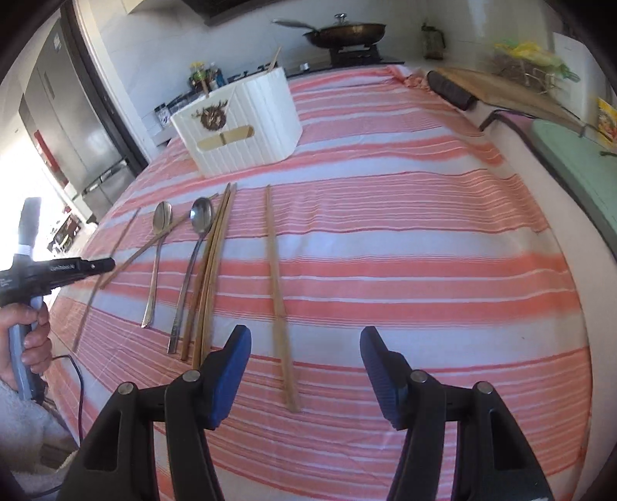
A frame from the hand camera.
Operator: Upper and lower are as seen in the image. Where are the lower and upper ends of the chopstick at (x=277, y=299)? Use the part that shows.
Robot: (x=292, y=413) and (x=267, y=185)
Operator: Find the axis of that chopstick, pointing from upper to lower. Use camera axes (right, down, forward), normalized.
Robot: [0.17, 0.71, -0.68]
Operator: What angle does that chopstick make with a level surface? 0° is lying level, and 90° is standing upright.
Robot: 1°
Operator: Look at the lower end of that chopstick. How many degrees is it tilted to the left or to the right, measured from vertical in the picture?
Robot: right by 6°
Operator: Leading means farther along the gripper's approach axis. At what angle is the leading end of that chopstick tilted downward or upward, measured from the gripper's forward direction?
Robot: up by 35°
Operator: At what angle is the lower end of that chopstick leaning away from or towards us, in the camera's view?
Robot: towards by 42°
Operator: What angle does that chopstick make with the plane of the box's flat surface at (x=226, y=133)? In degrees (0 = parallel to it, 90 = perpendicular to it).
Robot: 71°
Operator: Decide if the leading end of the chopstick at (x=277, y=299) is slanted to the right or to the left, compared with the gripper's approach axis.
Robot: left
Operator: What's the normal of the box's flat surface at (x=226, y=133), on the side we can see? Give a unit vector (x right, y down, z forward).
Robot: [-0.14, 0.78, -0.61]
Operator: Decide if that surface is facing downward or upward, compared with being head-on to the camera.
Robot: down
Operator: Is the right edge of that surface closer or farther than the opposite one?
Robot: closer
